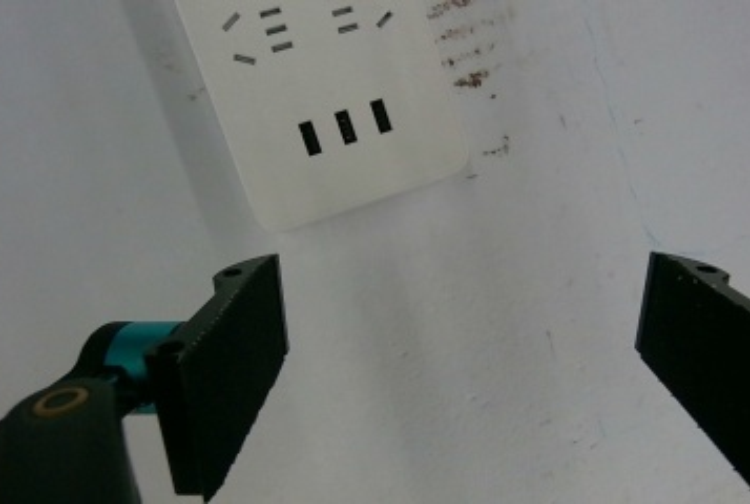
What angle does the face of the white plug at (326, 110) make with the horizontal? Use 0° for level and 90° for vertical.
1 degree.
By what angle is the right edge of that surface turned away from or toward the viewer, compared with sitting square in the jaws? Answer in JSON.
{"direction": "away", "degrees": 7}
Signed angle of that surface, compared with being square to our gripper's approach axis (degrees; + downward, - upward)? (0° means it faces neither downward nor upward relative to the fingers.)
-14
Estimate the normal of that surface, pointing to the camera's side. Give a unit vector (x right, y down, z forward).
[0.05, 0.05, -1.00]
